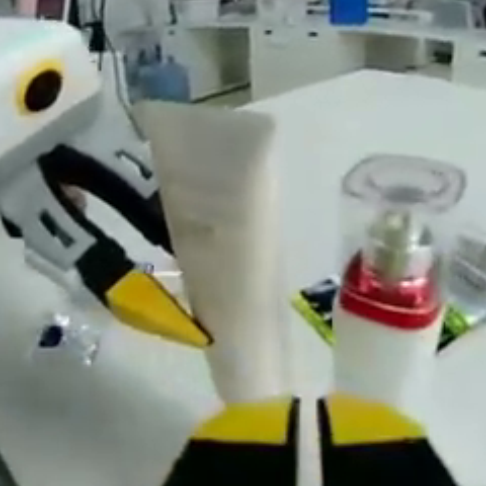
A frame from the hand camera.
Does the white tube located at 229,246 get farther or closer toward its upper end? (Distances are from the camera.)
Closer
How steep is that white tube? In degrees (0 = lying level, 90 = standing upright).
86 degrees
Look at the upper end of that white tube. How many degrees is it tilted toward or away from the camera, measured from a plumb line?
Away by 4 degrees
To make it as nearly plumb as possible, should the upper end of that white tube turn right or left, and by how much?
Turn it right by 1 degree
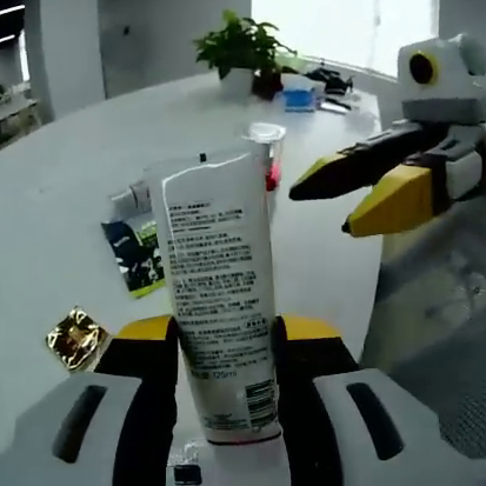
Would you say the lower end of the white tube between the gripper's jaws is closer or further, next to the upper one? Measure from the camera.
Further
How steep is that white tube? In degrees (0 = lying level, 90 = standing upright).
51 degrees
